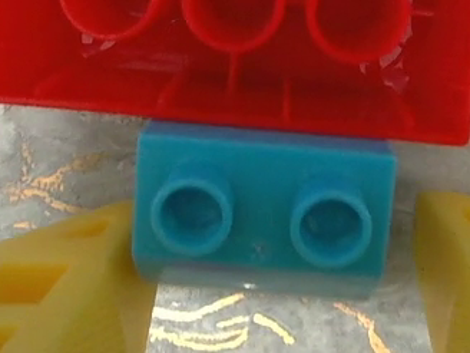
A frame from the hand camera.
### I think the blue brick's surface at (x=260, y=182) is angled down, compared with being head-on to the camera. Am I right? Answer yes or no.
Yes.

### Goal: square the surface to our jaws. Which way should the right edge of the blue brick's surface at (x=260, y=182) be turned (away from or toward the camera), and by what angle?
0°.

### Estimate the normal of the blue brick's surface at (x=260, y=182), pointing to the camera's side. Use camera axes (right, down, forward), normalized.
x=-0.08, y=0.37, z=-0.93

